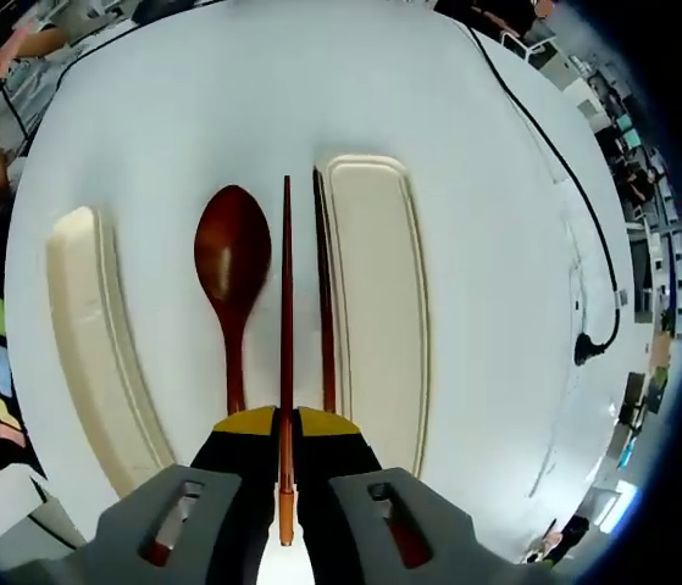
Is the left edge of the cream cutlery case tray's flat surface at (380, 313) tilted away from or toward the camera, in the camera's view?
Toward

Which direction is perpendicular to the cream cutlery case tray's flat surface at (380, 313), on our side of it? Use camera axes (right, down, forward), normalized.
(0.22, -0.05, -0.98)

